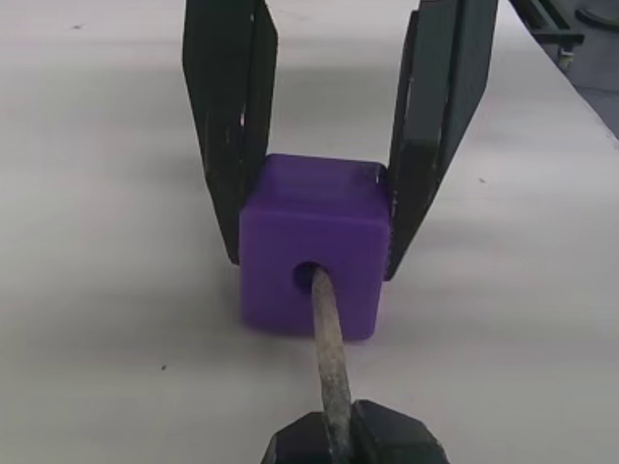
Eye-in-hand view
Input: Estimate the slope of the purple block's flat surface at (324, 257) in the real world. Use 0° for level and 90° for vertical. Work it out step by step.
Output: Normal (right, down, forward): x=-0.10, y=0.43, z=-0.90
Up: x=0.02, y=-0.84, z=-0.55
Result: 83 degrees
